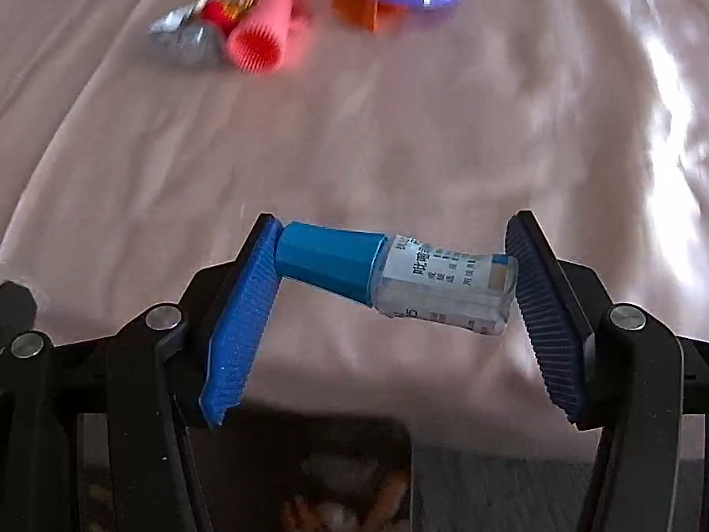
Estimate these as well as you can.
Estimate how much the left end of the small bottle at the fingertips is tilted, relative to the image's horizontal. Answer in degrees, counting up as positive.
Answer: 15
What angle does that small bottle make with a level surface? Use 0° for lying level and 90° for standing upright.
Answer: 10 deg
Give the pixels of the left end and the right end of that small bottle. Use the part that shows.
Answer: (277, 243) and (511, 305)
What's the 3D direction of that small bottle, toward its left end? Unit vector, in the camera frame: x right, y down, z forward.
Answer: (-0.95, -0.27, 0.17)
